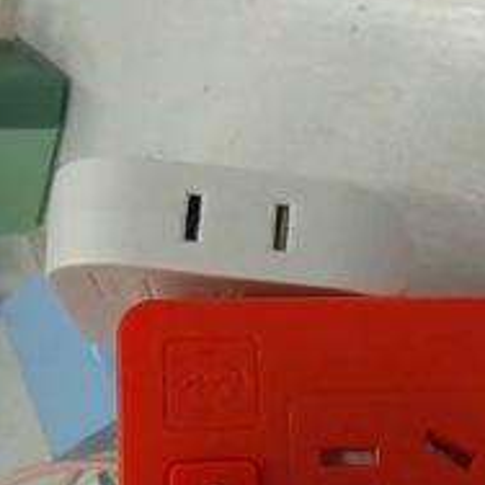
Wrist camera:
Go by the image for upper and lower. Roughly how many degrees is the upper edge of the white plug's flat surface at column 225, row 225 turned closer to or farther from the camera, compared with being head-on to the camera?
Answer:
21 degrees farther from the camera.
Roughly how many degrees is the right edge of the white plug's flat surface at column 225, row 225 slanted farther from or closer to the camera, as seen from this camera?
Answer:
3 degrees closer to the camera.
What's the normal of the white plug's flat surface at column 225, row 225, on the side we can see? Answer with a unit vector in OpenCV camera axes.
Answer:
(-0.04, -0.34, -0.94)
